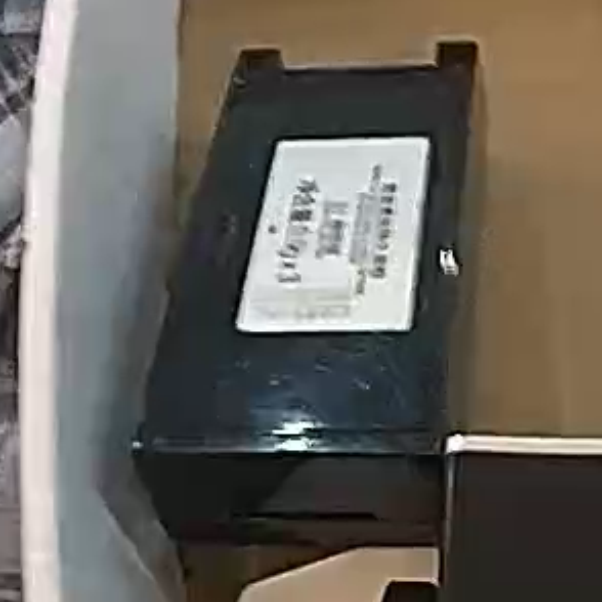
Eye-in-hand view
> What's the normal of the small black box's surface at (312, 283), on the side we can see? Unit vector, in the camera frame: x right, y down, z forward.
(-0.16, -0.63, -0.76)
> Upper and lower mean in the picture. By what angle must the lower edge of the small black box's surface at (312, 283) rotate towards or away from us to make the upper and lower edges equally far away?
Turn it 41° away from us
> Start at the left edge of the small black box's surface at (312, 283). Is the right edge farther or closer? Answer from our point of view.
Closer
